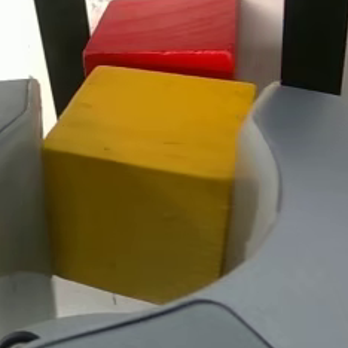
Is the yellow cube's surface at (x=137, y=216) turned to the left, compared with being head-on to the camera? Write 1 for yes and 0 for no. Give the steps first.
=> Normal (right, down, forward): (-0.16, 0.48, -0.86)
Result: 1
